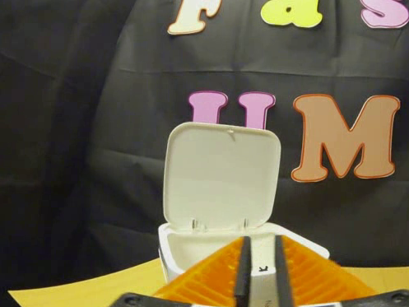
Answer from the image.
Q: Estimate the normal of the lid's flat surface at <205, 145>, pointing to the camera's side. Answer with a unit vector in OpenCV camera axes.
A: (0.29, 0.32, -0.90)
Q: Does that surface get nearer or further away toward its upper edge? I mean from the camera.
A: Nearer.
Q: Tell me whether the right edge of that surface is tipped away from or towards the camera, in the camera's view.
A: Away.
